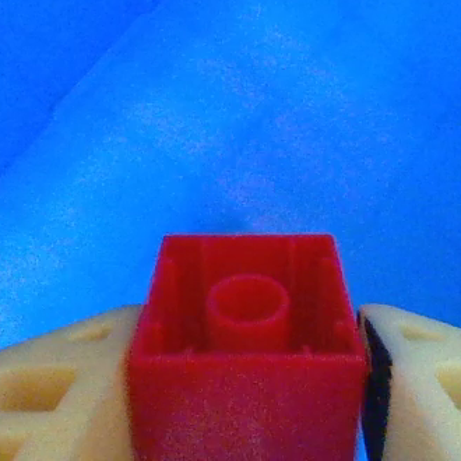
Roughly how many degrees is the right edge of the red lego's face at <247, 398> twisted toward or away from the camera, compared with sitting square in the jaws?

Away from the camera by 2 deg.

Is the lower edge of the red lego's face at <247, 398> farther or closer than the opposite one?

Farther.

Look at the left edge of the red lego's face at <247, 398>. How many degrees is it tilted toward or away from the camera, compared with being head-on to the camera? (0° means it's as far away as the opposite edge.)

Toward the camera by 2 deg.

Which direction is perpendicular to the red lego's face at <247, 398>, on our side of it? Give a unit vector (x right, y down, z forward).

x=0.00, y=0.53, z=-0.85

